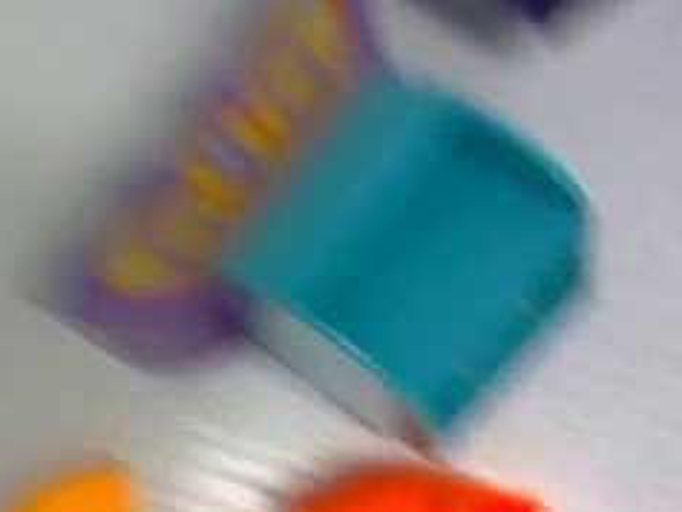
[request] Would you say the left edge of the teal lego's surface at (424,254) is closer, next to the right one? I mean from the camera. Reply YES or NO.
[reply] YES
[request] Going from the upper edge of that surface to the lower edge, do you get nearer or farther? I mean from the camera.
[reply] Nearer
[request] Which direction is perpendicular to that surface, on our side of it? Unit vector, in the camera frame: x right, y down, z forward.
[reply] [0.36, -0.14, -0.92]
